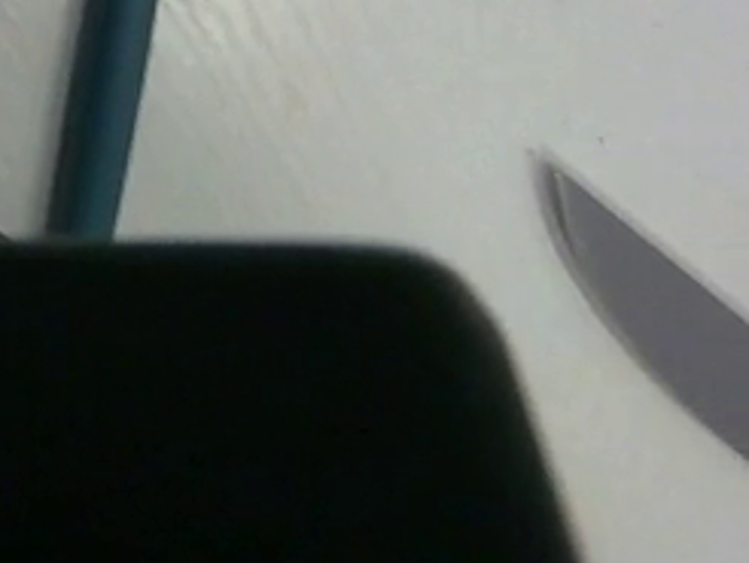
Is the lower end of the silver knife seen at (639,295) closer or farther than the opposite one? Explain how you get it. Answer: Ends: lower (748,454); upper (547,158)
Axis, upper to lower (right, down, forward): [0.38, 0.52, 0.76]
Result: farther
